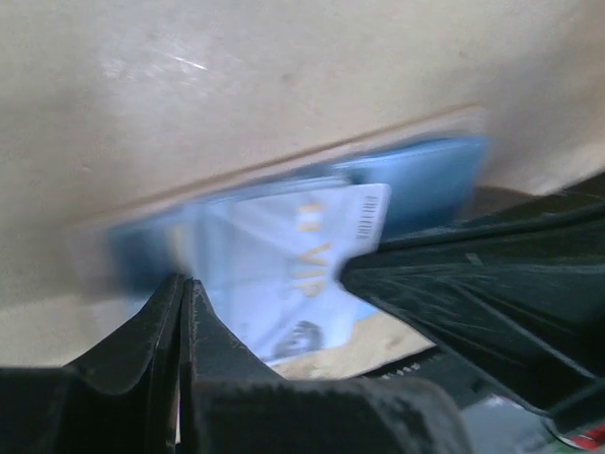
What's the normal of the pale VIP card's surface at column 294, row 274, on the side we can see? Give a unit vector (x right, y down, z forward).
x=0.44, y=0.57, z=-0.70

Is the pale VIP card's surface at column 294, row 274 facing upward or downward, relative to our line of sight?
downward

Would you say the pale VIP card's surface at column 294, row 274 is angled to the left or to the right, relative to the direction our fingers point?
to the right

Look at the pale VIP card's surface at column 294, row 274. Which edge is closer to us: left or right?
the left edge

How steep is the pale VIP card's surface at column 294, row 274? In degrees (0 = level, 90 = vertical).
7°

